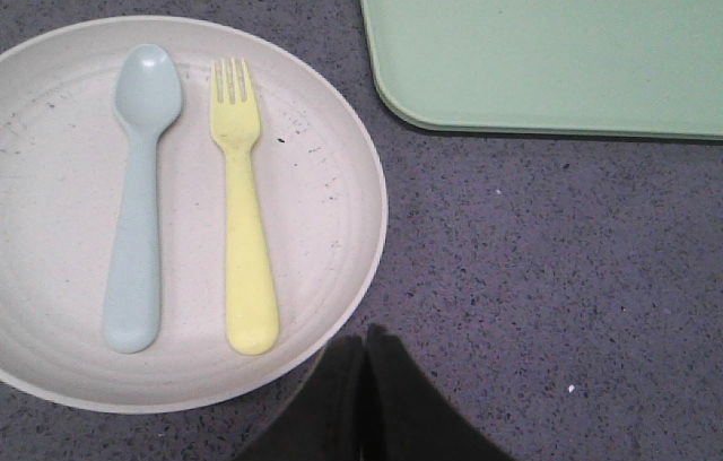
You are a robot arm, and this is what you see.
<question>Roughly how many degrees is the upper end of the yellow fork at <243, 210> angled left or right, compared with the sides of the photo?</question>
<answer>left by 5 degrees</answer>
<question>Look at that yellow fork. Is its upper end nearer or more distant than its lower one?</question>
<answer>more distant</answer>
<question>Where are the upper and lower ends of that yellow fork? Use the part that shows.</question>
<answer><229, 59> and <255, 354></answer>
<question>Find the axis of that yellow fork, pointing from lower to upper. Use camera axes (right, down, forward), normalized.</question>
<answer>[-0.17, -0.86, 0.48]</answer>
